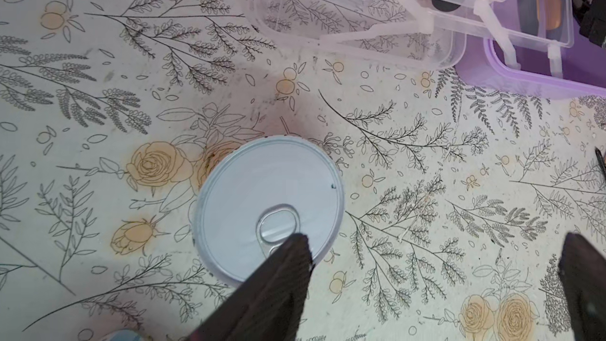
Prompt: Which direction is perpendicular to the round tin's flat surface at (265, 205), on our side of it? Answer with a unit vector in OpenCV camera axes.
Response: [0.04, 0.05, -1.00]

